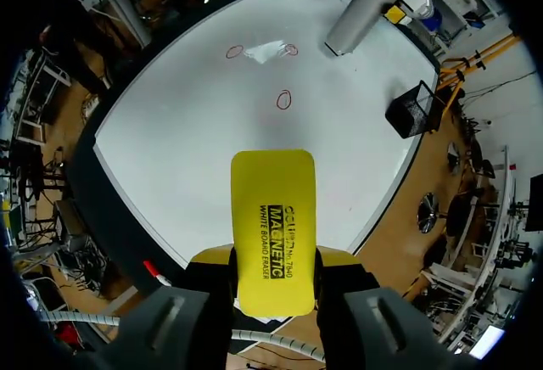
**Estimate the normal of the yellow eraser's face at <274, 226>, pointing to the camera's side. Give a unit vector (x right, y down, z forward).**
[-0.02, -0.05, -1.00]

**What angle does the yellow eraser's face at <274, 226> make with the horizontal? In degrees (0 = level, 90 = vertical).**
6°

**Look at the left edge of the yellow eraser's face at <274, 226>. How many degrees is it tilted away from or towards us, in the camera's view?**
0°

